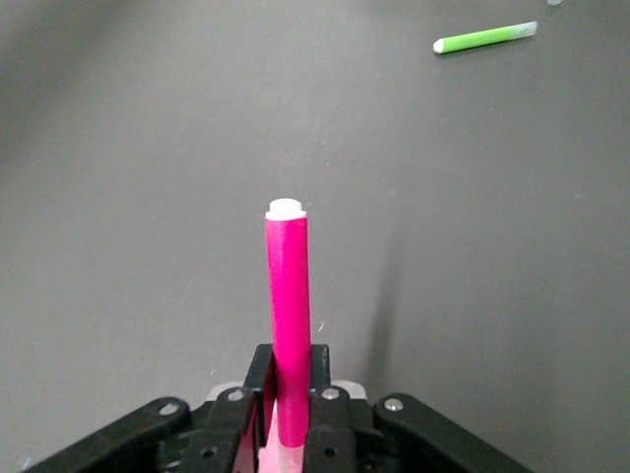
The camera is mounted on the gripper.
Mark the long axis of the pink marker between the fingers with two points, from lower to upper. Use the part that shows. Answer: column 294, row 447 and column 287, row 199
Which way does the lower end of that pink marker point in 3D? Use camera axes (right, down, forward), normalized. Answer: (0.01, 0.98, 0.20)
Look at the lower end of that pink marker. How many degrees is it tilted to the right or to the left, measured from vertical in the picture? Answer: Right by 2 degrees
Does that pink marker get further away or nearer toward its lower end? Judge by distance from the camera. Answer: Further away
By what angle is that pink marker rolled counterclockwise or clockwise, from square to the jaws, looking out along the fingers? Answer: 0 degrees
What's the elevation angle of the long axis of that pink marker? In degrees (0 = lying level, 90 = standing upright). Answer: 36 degrees
